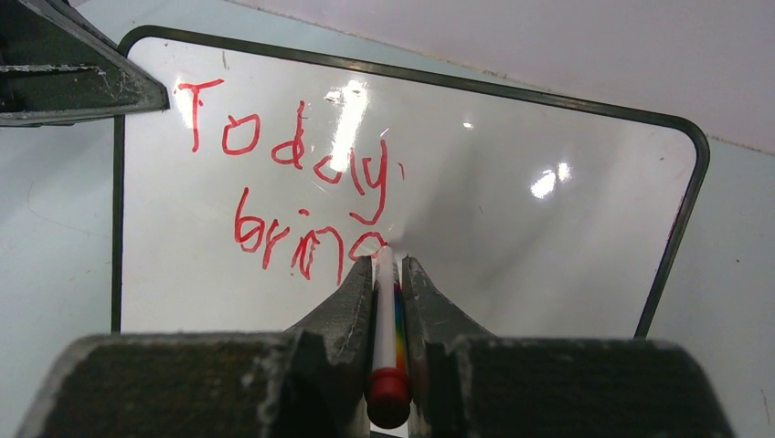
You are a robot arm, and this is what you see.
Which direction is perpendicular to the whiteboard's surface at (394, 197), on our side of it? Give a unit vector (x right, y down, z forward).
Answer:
(-0.11, 0.18, -0.98)
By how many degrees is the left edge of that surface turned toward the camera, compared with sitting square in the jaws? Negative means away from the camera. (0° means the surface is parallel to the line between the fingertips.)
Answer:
-6
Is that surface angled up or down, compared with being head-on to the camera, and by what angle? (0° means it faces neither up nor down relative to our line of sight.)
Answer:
7° down.
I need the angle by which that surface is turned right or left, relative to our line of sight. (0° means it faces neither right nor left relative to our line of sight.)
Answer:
5° left.
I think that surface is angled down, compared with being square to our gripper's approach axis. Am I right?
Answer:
No.
